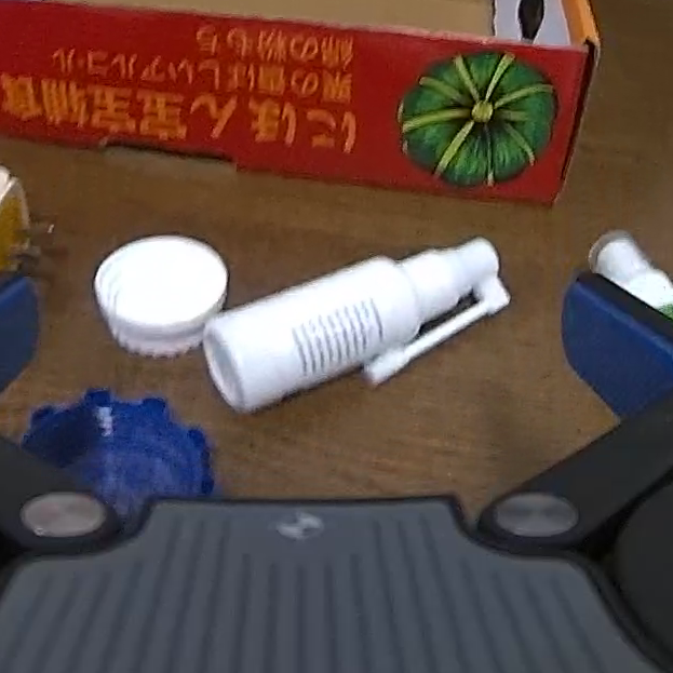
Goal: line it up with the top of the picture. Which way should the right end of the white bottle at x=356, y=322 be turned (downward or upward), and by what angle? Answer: Turn it 17 degrees downward.
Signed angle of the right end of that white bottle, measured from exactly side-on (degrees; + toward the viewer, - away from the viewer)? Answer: -32
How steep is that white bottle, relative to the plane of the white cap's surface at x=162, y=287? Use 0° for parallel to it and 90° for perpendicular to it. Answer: 9 degrees.
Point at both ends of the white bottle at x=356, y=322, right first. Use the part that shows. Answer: x=503, y=272 and x=207, y=365
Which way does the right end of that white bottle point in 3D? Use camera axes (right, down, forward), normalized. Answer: [0.83, -0.26, 0.49]
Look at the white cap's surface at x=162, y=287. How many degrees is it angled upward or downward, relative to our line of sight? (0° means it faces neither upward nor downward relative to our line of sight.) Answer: 46 degrees upward.
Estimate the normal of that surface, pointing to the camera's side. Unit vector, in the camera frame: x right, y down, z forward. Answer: [0.04, -0.67, -0.74]
